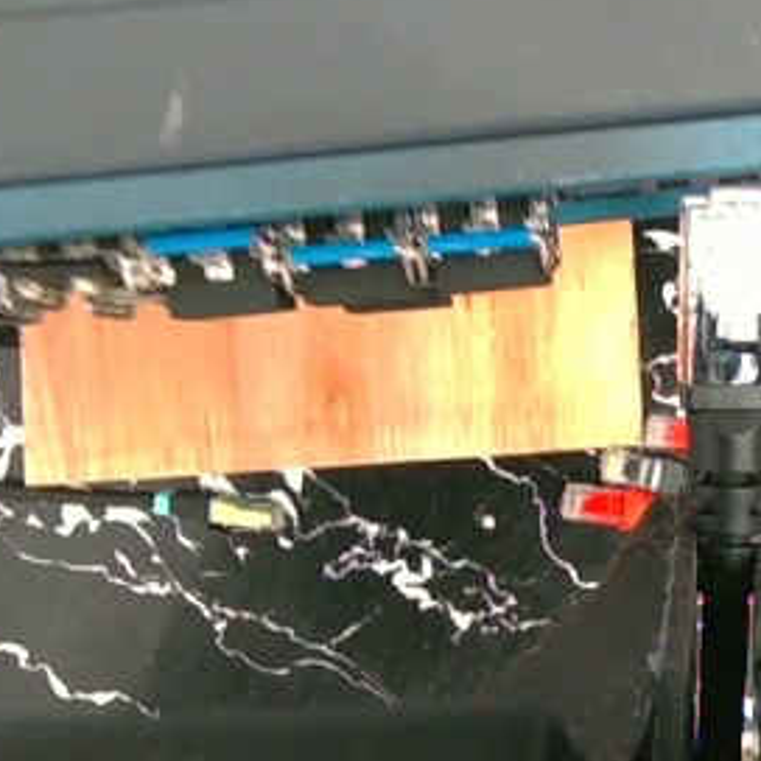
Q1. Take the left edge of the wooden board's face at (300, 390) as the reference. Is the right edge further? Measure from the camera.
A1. No

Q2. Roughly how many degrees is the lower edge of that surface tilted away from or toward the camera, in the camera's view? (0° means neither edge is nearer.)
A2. 3° toward the camera

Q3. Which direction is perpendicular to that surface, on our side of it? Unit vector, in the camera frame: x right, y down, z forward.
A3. (-0.29, -0.05, -0.96)

